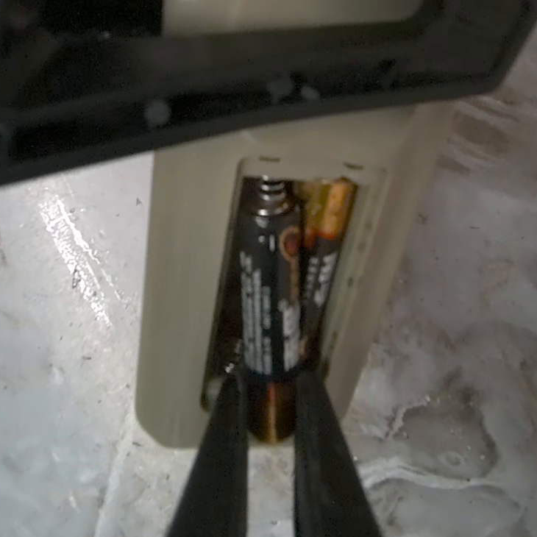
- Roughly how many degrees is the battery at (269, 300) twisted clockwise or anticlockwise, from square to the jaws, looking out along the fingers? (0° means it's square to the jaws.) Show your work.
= Ends: upper (268, 178); lower (270, 441)
Axis, lower to upper (right, down, forward): x=-0.01, y=-0.87, z=-0.50
Fingers: x=0.00, y=-0.68, z=0.74
Result: 0 degrees
